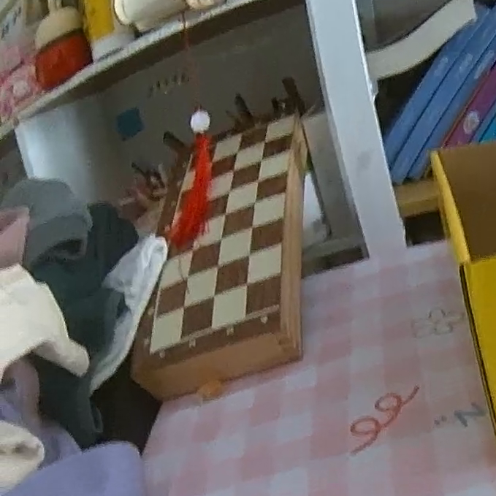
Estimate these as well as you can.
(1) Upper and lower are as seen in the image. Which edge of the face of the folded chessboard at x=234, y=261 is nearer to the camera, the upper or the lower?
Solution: The lower edge.
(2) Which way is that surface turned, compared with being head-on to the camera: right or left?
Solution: Left.
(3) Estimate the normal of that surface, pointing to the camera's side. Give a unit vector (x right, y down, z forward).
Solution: (-0.43, -0.64, -0.64)
